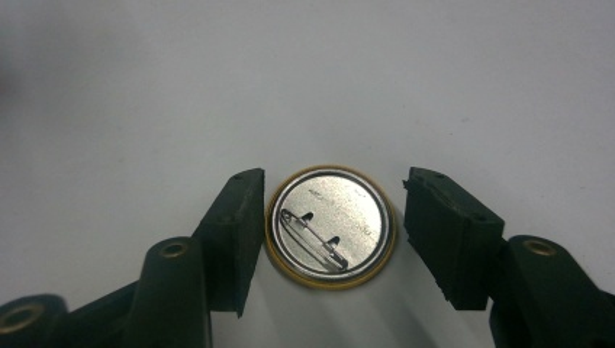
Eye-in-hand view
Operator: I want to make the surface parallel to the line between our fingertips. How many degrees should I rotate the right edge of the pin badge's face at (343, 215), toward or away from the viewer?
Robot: Turn it 1 degree away from the viewer.
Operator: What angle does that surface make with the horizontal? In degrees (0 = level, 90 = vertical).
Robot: 3 degrees.
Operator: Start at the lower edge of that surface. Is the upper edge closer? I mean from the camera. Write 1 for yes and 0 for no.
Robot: 0
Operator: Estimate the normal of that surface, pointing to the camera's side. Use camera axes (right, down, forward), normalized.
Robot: [-0.01, -0.48, -0.88]
